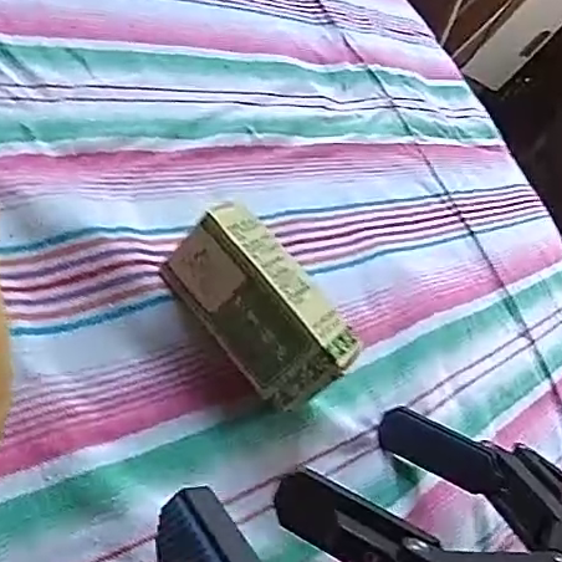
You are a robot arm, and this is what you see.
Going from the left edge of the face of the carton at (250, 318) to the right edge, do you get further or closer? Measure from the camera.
closer

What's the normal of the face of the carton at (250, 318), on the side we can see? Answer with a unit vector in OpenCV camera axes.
(-0.32, 0.21, -0.92)

